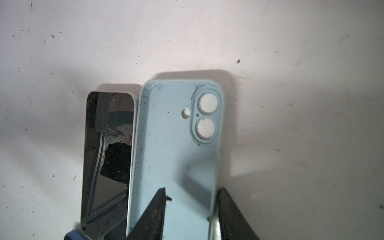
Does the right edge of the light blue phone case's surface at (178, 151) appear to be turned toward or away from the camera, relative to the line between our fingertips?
Toward.
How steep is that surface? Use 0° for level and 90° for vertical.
1°.
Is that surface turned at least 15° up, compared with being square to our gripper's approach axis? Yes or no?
Yes.
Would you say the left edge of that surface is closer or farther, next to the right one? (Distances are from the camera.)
Farther.
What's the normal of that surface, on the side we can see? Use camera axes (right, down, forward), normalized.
[-0.37, 0.01, -0.93]
